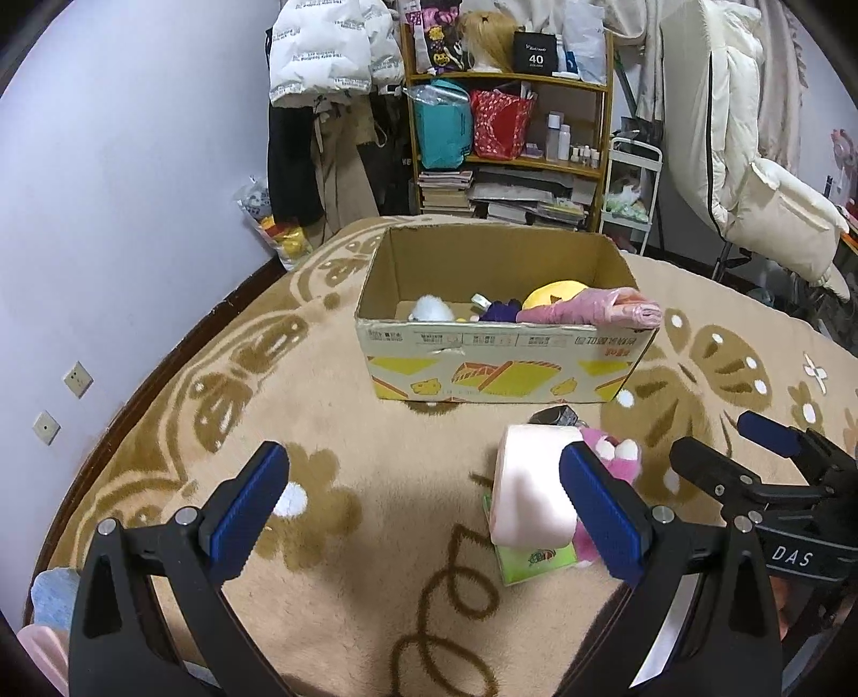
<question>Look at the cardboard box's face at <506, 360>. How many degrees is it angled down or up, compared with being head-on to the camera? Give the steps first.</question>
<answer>Normal (right, down, forward): [-0.06, 0.77, -0.63]
Result: Down by 53°</answer>
